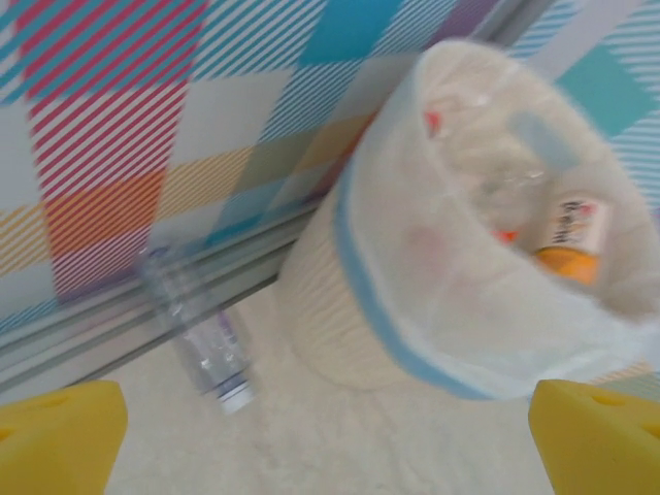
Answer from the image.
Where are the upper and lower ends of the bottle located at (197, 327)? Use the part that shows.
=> (154, 246) and (240, 407)
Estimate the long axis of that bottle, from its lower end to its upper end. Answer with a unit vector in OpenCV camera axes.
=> [-0.53, -0.81, 0.23]
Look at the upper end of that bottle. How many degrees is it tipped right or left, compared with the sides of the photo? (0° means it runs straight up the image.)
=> 28 degrees left
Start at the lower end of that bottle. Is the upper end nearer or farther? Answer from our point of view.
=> farther
